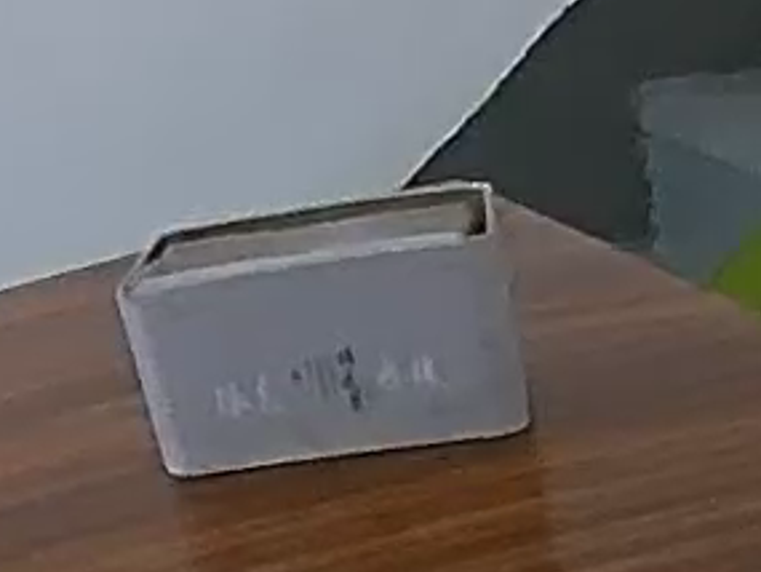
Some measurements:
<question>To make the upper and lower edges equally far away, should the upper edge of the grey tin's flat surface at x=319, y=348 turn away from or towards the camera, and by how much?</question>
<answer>turn it 14° away from the camera</answer>
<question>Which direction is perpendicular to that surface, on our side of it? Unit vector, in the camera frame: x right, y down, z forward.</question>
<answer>[-0.07, 0.20, -0.98]</answer>
